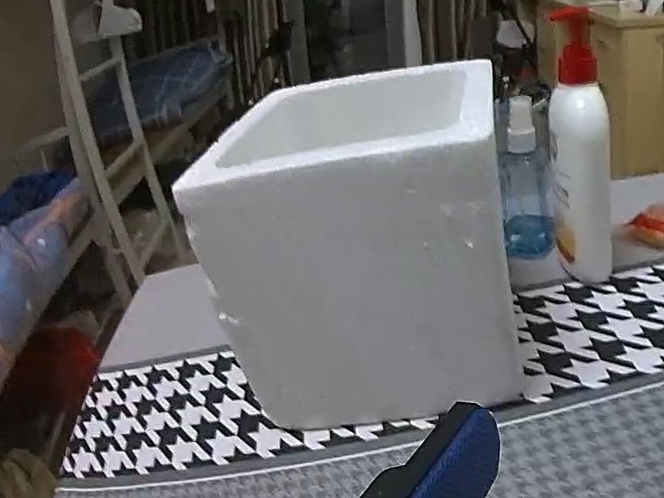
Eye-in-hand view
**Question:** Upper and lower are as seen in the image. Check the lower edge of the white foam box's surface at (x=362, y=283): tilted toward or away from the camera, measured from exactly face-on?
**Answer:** away

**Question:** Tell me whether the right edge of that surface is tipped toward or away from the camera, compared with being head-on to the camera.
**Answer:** toward

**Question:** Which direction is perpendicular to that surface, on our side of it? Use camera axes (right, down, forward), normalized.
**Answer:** x=-0.21, y=0.50, z=-0.84

